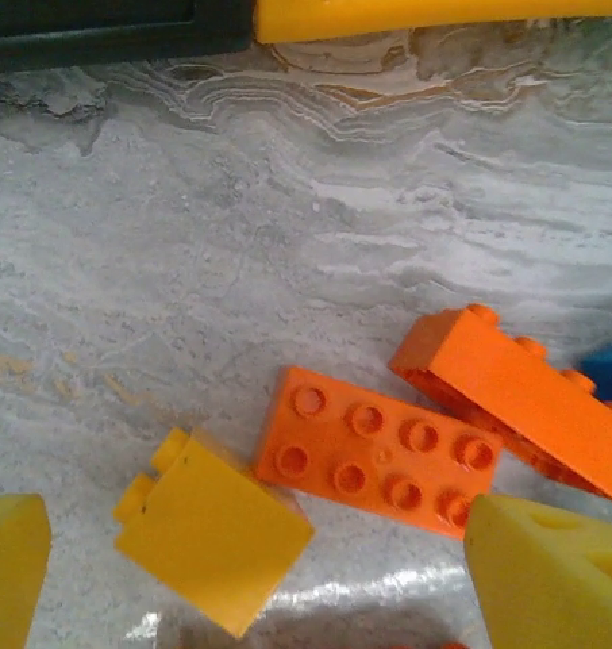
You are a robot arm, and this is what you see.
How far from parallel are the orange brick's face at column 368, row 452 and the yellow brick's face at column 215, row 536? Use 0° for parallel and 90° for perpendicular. 1°
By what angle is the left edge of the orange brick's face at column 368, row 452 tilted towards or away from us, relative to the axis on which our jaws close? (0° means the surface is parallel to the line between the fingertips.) 4° towards us
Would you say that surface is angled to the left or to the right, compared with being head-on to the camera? to the right
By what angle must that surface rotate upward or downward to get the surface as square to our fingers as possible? turn it 29° downward
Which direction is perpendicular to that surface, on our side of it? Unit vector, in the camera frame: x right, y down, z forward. [0.17, -0.05, -0.98]
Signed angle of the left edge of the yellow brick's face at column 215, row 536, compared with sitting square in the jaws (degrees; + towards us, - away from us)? 5
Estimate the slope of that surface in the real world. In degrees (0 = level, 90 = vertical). 0°
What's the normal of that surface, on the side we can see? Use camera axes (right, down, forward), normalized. [0.18, -0.07, -0.98]
